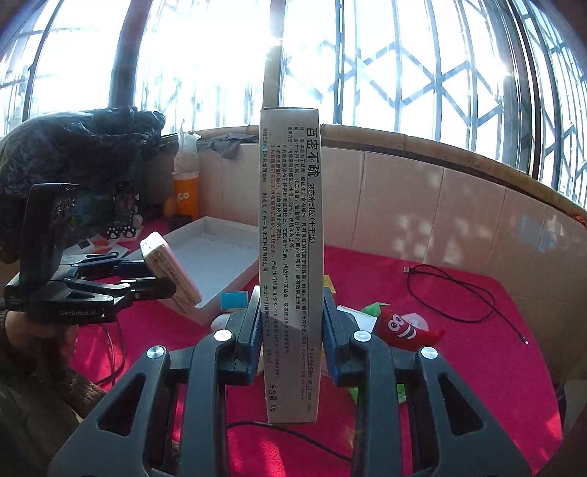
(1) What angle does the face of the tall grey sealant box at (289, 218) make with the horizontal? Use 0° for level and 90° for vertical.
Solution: 68 degrees
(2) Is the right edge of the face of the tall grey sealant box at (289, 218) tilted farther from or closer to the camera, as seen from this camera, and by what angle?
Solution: Farther from the camera by 1 degree
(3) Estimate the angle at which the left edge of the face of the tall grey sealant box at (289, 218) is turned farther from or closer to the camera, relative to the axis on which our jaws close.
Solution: Closer to the camera by 1 degree
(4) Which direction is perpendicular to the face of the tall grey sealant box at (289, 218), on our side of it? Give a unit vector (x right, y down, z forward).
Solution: [0.03, 0.04, -1.00]
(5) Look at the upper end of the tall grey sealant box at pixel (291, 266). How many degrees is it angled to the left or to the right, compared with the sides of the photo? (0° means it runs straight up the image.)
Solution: 0 degrees
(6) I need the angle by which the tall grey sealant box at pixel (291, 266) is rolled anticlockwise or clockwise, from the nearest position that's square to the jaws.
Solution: Anticlockwise by 1 degree
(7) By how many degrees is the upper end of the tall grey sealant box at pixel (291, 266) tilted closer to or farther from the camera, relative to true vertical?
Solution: Farther from the camera by 23 degrees
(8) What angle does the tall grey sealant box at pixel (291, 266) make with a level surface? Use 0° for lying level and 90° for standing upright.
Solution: 67 degrees
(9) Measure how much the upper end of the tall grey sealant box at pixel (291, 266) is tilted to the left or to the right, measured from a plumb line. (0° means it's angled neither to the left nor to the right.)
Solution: To the left by 4 degrees
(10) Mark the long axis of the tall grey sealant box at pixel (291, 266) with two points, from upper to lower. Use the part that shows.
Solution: (290, 106) and (292, 424)
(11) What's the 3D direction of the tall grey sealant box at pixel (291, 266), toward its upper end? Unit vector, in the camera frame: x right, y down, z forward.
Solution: [-0.01, -1.00, -0.02]
